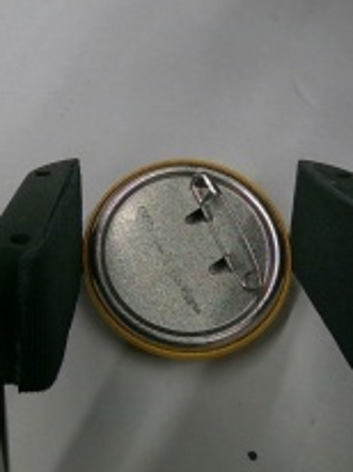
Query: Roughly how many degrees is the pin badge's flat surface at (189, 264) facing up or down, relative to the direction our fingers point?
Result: 42 degrees up
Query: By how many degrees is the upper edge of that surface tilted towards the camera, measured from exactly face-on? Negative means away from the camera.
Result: -17
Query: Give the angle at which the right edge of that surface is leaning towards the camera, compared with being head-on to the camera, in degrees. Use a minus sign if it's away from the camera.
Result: -6
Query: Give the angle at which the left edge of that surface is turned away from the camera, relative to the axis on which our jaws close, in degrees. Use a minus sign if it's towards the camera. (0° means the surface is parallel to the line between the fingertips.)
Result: -2
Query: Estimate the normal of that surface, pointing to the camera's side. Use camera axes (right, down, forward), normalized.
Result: [0.07, -0.34, -0.94]
